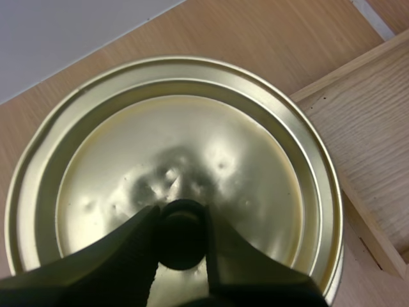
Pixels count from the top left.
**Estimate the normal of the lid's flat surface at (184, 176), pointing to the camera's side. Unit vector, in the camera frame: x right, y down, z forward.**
(0.02, -0.06, -1.00)

